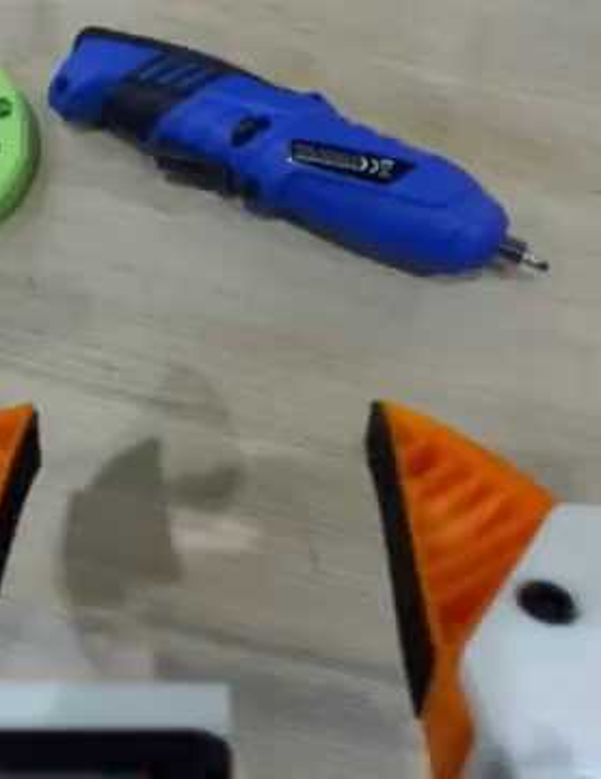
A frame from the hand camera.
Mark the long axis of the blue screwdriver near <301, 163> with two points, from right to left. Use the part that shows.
<547, 270> and <59, 59>
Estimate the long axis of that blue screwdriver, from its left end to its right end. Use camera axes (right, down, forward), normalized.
x=0.90, y=0.43, z=0.02
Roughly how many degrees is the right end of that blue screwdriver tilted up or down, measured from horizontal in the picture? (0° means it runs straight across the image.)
23° down.
